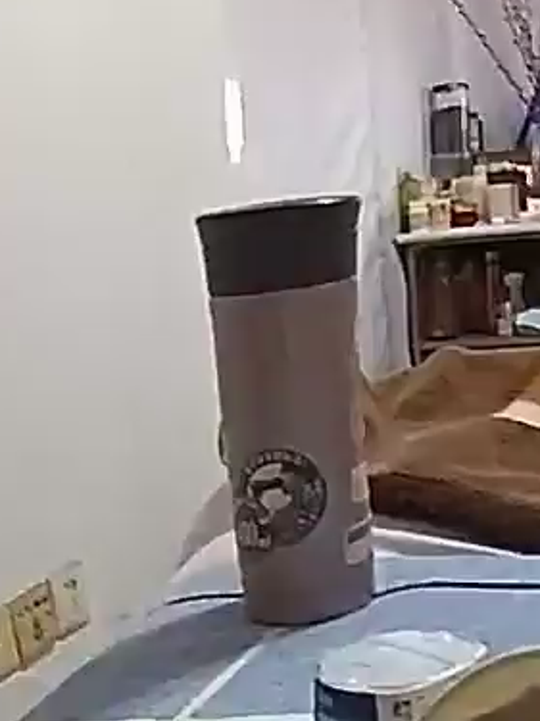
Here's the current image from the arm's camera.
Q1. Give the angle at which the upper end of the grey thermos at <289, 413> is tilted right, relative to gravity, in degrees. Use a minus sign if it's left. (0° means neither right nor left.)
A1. 2

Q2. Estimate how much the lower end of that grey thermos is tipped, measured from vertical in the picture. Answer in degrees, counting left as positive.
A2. -3

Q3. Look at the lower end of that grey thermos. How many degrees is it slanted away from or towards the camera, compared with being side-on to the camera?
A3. Away from the camera by 9°.

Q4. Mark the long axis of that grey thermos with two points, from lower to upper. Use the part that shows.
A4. <306, 627> and <281, 201>

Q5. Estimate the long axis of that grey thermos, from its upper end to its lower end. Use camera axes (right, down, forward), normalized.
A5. x=0.09, y=0.99, z=0.10

